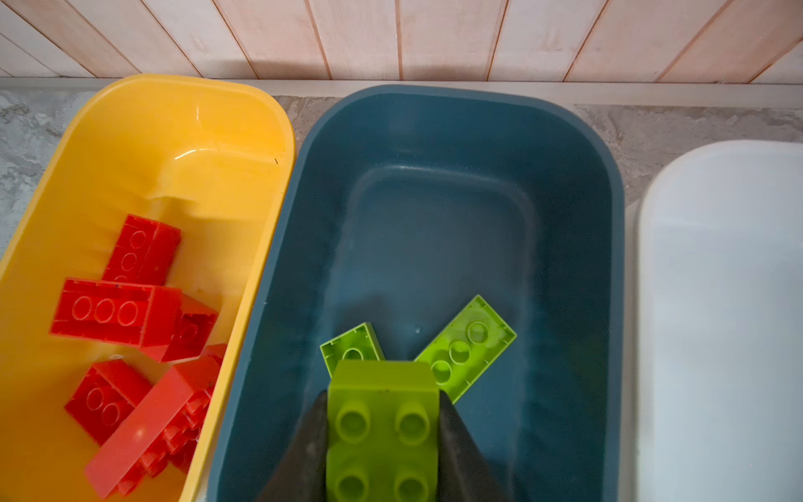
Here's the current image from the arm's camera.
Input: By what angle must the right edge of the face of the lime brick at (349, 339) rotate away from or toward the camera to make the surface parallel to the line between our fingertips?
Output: turn it 4 deg toward the camera
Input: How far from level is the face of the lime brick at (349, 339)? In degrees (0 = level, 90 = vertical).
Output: 12 deg
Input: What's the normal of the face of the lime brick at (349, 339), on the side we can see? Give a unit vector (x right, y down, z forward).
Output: (0.12, -0.14, -0.98)
